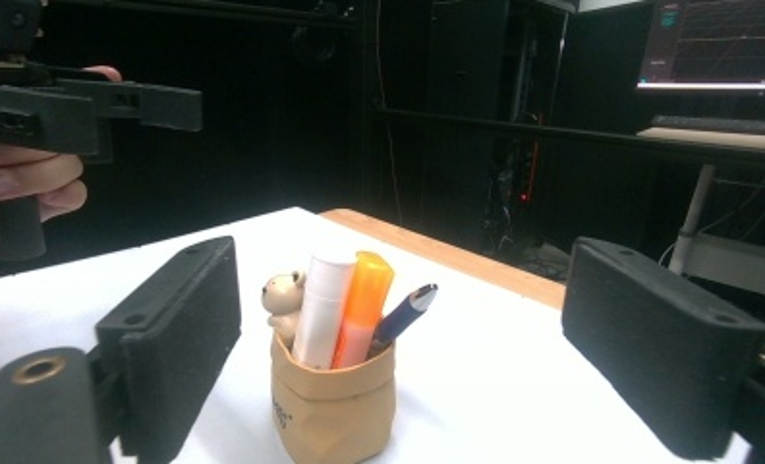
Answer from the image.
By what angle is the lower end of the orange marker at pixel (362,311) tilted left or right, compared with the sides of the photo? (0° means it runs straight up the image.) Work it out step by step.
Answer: Ends: lower (344,372); upper (379,254)
Result: Left by 16 degrees.
